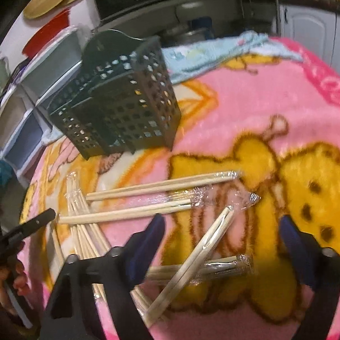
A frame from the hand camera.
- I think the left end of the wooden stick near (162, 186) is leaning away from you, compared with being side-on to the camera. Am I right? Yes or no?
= yes
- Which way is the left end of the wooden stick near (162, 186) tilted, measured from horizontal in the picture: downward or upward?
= down
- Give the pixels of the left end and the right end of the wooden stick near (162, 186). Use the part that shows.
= (86, 197) and (239, 173)
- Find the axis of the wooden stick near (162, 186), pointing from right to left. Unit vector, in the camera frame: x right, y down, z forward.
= [-0.92, 0.16, 0.36]
